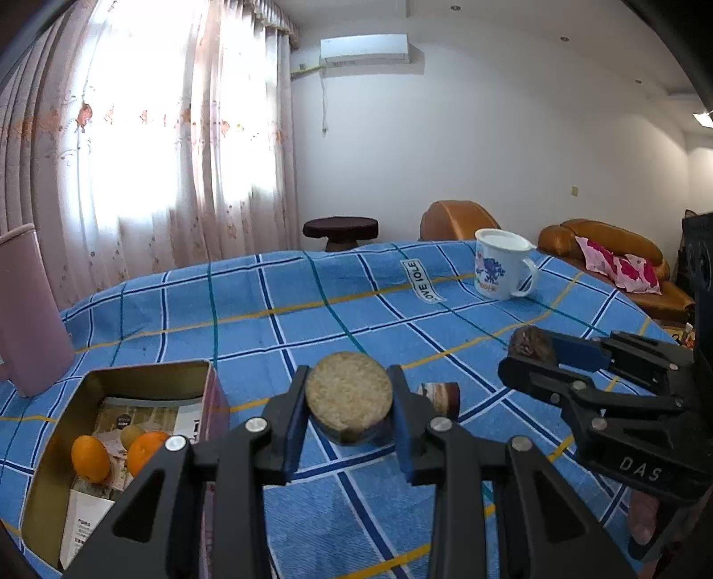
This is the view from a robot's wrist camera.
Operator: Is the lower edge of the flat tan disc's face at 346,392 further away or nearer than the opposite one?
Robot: nearer
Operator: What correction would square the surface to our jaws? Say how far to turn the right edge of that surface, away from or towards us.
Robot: turn it towards us by 5 degrees
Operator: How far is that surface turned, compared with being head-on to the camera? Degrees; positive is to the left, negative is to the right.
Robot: -6
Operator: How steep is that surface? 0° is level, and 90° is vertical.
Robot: 23 degrees
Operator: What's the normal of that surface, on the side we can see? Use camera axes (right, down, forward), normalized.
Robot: (0.12, -0.69, -0.72)
